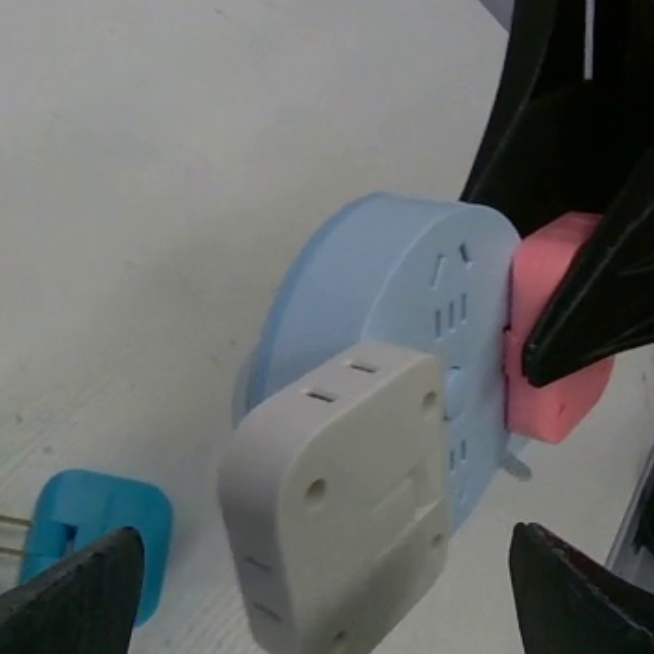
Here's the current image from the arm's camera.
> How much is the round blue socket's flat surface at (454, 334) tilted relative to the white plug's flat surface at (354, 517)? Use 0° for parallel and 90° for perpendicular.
0°
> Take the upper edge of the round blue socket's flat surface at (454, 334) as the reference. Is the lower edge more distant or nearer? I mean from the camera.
more distant
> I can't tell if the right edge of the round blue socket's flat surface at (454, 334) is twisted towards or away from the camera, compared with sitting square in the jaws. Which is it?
away from the camera
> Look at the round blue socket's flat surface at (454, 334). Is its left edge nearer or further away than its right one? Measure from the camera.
nearer
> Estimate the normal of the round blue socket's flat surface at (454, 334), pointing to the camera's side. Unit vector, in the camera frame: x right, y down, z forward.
[0.76, 0.18, -0.63]
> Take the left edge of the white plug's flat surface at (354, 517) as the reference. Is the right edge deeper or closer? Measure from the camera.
deeper
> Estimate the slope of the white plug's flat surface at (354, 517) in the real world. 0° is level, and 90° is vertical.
41°
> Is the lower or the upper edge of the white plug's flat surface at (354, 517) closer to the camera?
the upper edge
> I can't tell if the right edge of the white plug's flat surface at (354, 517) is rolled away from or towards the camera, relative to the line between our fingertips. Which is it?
away from the camera
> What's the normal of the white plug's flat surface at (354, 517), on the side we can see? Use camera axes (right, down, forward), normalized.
[0.75, 0.18, -0.63]
